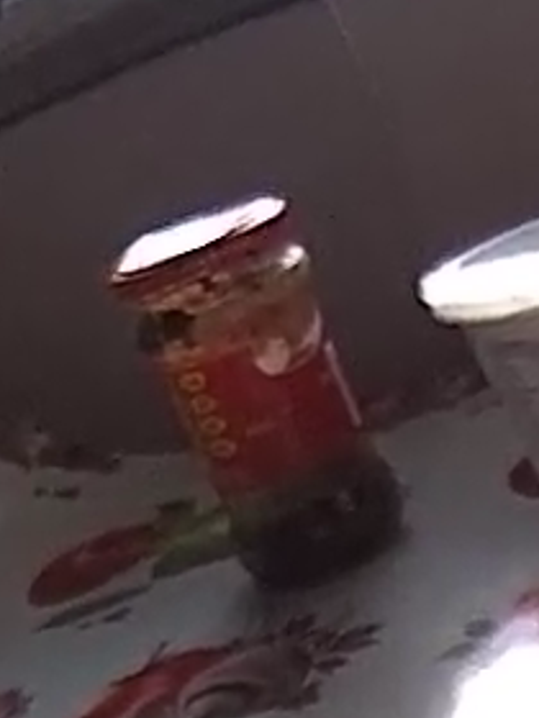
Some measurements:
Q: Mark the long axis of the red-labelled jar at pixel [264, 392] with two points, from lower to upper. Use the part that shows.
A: [341, 570] and [189, 213]
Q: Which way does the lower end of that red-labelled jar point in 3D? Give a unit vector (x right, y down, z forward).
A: (0.38, 0.89, 0.24)
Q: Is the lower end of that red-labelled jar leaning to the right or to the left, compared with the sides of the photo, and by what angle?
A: right by 23 degrees
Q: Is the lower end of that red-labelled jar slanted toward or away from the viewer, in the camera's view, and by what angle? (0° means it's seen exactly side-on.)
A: away by 15 degrees
